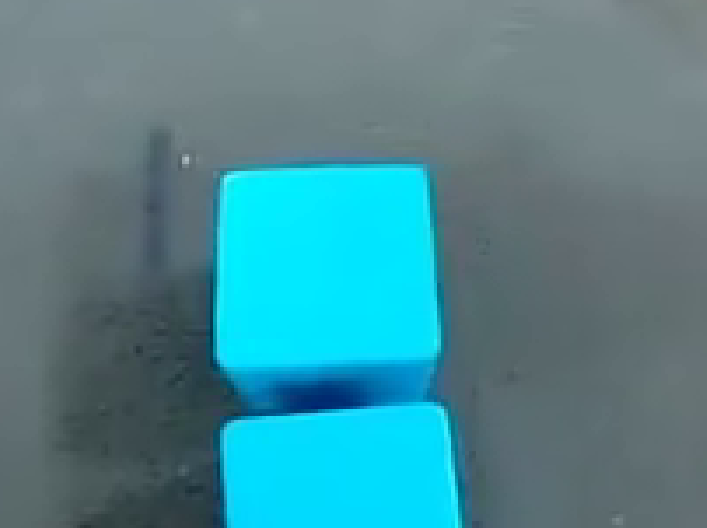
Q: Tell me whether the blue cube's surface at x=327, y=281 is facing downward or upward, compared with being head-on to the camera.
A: upward
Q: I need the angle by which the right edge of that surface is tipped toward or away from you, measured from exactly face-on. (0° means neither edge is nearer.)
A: 3° toward me
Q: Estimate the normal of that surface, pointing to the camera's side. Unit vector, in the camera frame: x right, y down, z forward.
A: [-0.02, -0.39, -0.92]
